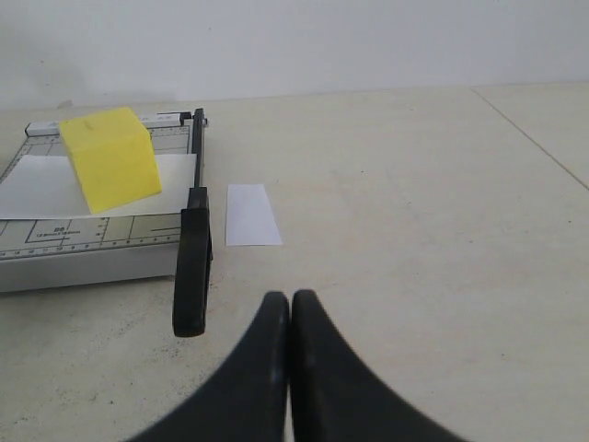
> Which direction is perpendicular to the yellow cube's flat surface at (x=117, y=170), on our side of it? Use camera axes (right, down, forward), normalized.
(0.55, 0.51, -0.66)
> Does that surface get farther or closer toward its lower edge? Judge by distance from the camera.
farther
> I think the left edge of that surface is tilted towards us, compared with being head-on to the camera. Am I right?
yes
